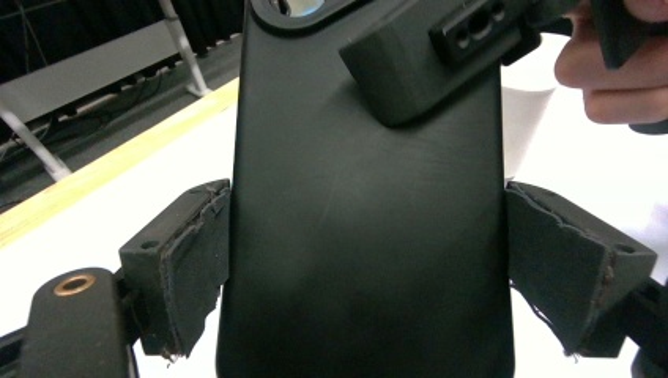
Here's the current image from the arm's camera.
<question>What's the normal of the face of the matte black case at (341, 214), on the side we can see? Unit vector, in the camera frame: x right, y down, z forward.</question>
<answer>x=-0.05, y=-0.11, z=-0.99</answer>
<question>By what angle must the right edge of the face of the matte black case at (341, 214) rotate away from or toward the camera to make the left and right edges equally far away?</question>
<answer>Turn it 2 degrees away from the camera</answer>
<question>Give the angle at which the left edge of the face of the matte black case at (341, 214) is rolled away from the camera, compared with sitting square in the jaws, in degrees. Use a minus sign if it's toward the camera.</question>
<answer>3</answer>
